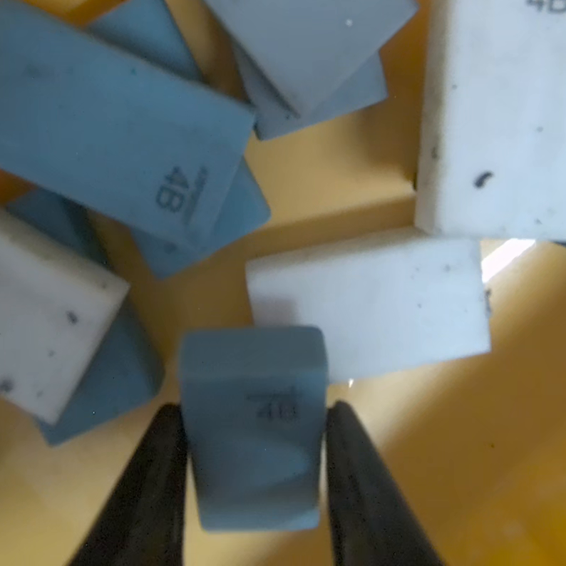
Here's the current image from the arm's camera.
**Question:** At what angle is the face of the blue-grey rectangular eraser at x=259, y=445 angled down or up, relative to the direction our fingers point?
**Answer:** 8 deg up.

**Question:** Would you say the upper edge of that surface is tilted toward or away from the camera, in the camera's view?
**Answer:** Toward.

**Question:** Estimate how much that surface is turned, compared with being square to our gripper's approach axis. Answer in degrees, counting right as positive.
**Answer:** 5

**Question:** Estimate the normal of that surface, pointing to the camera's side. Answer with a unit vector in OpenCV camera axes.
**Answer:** x=0.12, y=0.54, z=-0.83

